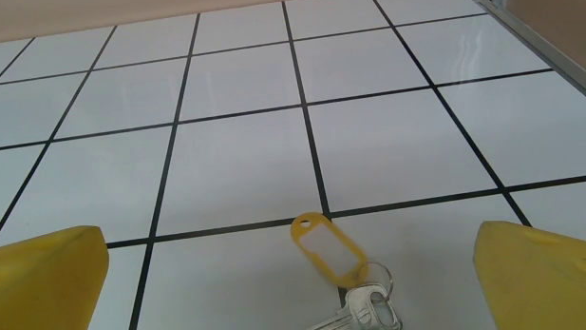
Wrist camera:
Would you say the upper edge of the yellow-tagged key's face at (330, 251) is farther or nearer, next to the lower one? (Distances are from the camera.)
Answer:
Farther
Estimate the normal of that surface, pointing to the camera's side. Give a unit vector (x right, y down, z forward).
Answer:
x=-0.11, y=-0.66, z=-0.74
